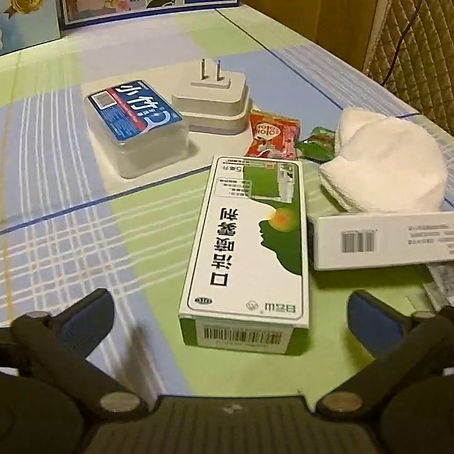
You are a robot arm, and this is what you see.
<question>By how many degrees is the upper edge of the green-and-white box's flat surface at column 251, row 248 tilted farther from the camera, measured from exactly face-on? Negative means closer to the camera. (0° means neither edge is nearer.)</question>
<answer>40</answer>
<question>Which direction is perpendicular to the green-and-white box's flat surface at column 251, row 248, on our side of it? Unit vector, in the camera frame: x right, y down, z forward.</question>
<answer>(0.03, -0.68, -0.73)</answer>
